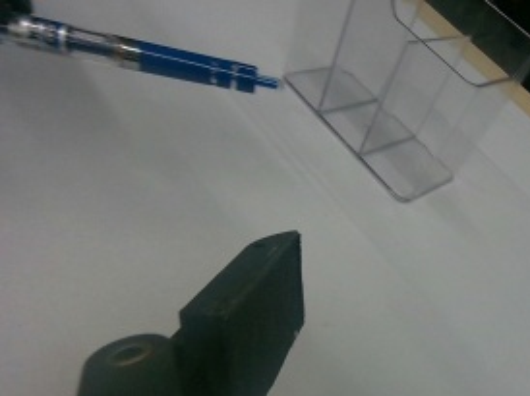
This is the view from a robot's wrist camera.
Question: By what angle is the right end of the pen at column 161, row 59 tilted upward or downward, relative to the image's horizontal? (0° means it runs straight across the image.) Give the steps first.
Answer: Ends: right column 278, row 86; left column 0, row 20
Result: 13° downward

